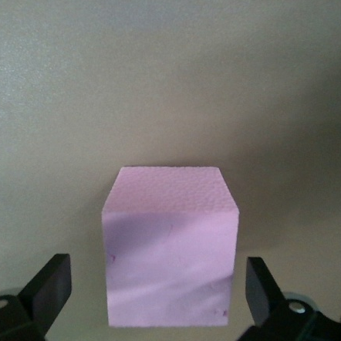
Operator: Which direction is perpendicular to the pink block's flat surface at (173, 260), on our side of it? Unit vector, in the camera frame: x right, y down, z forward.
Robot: [0.01, 0.31, -0.95]
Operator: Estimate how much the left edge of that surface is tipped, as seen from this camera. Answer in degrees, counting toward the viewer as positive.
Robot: 1
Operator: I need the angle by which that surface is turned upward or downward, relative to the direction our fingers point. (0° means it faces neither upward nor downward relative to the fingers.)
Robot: 11 degrees down.
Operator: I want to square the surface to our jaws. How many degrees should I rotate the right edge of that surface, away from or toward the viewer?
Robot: Turn it 2 degrees toward the viewer.
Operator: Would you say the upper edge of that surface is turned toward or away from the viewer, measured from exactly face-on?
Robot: Toward.
